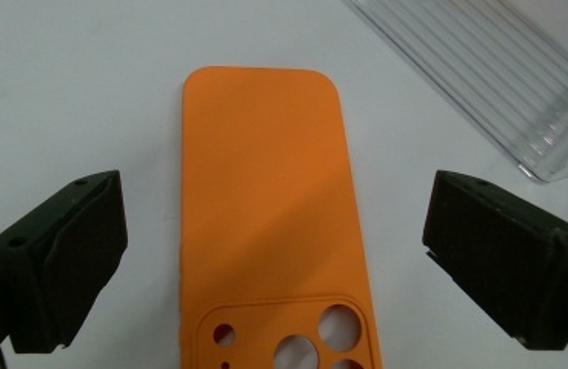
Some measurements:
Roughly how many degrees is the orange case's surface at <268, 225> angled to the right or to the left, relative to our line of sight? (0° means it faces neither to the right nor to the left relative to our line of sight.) 10° to the right.
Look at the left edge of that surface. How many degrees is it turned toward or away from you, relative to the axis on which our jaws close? 8° toward me.
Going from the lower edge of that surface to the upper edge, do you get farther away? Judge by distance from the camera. Yes.
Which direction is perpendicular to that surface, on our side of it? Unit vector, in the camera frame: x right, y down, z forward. (0.21, -0.34, -0.92)
